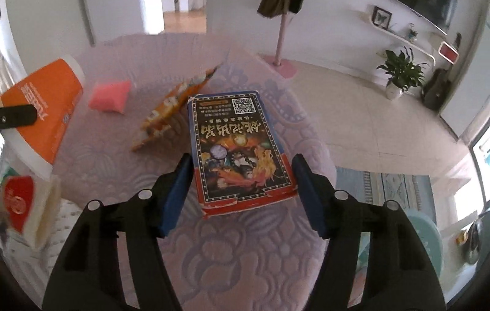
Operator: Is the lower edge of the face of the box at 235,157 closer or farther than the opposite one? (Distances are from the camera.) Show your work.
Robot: Normal (right, down, forward): x=0.12, y=-0.48, z=-0.87
Result: Closer.
